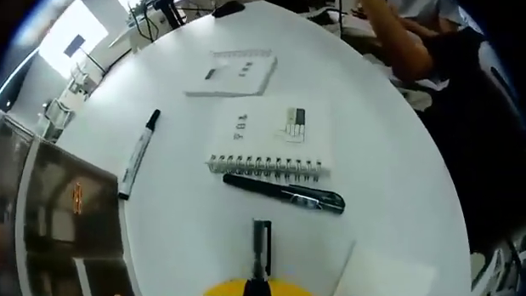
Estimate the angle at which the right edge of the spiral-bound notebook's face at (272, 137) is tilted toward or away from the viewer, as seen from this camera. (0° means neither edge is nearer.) toward by 7 degrees
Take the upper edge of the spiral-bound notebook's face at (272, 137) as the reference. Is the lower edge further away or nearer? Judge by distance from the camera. nearer
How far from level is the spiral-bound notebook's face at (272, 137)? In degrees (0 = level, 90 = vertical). 1 degree
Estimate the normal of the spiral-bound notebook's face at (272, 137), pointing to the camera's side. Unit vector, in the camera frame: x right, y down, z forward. (-0.15, -0.49, -0.86)
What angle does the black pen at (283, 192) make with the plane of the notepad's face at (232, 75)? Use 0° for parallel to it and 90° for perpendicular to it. 0 degrees
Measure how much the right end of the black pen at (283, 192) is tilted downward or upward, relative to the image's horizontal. down by 12 degrees
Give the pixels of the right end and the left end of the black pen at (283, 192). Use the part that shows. (344, 206) and (222, 179)
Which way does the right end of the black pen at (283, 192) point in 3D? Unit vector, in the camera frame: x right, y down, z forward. (0.96, 0.15, -0.24)
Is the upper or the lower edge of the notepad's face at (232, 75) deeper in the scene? upper
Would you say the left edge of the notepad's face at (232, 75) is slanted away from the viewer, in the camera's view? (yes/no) yes
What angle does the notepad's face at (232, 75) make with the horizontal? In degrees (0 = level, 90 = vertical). 1 degree
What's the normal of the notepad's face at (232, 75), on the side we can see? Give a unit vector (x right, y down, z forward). (-0.16, -0.46, -0.88)
